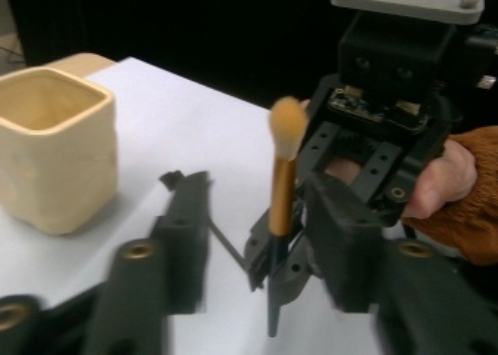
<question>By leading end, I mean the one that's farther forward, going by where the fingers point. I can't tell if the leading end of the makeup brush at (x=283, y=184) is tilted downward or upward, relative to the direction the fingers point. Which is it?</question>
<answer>Down</answer>
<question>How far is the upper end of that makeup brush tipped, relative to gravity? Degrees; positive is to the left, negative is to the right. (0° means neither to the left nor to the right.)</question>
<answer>12</answer>
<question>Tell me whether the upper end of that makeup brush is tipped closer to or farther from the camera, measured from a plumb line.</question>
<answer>Closer</answer>
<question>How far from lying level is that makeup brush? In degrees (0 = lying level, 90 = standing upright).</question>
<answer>75°</answer>
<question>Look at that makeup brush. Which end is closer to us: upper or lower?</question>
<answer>Upper</answer>
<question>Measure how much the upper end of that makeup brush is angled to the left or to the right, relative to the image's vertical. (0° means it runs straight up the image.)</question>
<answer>5° right</answer>
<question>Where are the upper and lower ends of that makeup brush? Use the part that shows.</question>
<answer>(x=290, y=96) and (x=276, y=272)</answer>
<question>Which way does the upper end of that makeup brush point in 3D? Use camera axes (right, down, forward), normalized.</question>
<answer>(-0.02, -0.72, -0.70)</answer>
